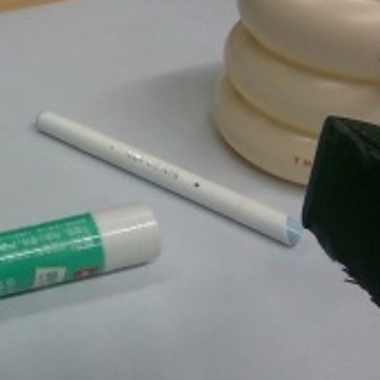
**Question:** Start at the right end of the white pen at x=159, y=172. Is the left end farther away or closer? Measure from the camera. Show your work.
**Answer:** Ends: left x=38, y=117; right x=300, y=235
Axis, right to left (right, down, forward): x=-0.89, y=-0.41, z=0.19
Result: Farther away.

